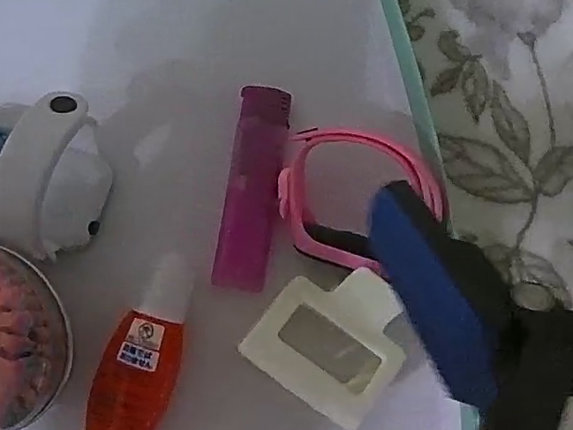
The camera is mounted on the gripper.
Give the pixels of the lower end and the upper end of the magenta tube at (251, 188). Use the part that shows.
(234, 289) and (266, 86)
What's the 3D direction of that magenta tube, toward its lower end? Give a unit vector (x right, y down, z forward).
(-0.13, 0.98, -0.16)
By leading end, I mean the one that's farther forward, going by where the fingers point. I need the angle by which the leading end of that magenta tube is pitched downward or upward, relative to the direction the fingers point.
Up by 49 degrees
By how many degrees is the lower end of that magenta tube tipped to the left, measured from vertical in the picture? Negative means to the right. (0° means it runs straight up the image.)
9
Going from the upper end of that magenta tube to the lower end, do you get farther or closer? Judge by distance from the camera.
Closer
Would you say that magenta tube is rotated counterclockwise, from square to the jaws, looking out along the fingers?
Nope
